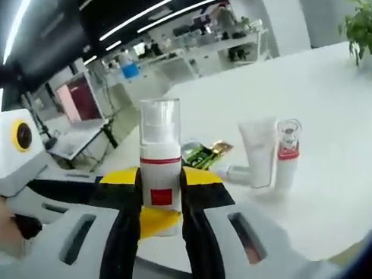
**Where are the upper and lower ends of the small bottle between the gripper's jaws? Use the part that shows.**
(160,99) and (161,211)

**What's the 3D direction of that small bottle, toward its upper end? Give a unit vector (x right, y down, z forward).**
(0.01, -0.98, -0.21)

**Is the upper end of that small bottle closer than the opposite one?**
yes

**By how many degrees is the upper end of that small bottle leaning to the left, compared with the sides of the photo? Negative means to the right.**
0

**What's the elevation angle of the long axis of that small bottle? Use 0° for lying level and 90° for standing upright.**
60°

